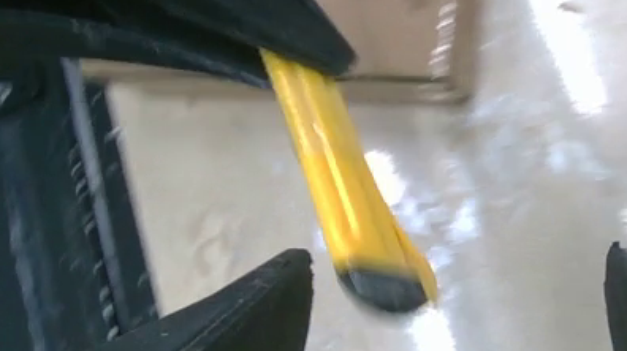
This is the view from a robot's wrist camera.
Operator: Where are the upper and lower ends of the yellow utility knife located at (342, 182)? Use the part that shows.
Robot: (282, 42) and (400, 318)
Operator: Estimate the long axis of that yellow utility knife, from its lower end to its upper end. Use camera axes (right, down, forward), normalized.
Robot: (-0.34, -0.85, 0.39)
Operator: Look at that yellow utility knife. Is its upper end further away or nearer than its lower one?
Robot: further away
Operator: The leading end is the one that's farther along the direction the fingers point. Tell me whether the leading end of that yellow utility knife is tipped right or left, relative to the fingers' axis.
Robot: left
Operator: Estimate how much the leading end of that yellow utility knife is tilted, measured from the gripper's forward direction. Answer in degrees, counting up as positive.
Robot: 21
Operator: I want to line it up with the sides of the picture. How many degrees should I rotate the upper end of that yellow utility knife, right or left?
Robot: turn it right by 23 degrees
